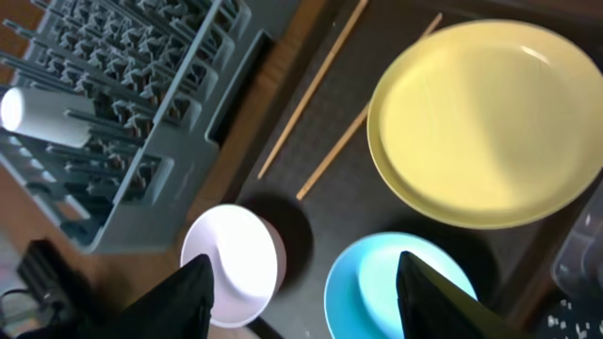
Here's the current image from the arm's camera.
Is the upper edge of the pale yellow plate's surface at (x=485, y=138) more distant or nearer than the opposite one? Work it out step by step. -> Normal (right, down, forward): (-0.40, -0.14, -0.91)
Result: more distant
